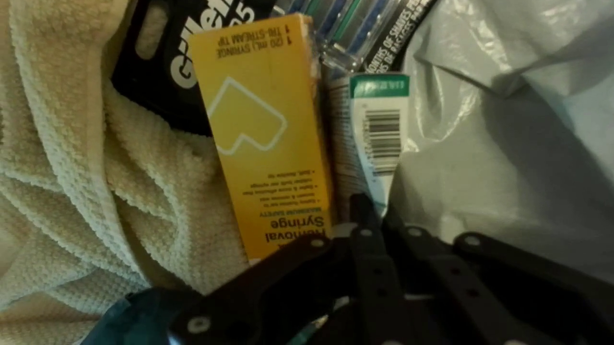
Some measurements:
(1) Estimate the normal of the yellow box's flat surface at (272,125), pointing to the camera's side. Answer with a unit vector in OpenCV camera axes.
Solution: [-0.09, 0.35, -0.93]
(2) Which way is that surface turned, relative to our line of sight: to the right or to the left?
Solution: to the left
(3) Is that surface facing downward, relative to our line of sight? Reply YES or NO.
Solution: YES
